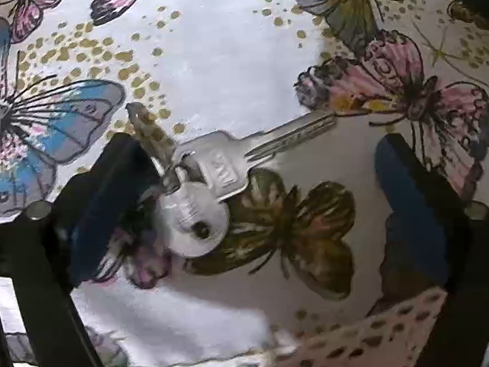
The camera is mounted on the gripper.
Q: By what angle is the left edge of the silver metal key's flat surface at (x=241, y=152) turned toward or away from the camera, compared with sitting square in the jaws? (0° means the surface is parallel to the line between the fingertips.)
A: 3° toward.
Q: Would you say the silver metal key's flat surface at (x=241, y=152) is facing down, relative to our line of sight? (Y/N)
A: N
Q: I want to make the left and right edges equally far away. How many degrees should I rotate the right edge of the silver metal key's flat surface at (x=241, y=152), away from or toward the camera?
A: Turn it 2° toward the camera.
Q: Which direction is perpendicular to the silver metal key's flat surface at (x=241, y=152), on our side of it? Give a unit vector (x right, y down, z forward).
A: x=0.03, y=-0.24, z=-0.97
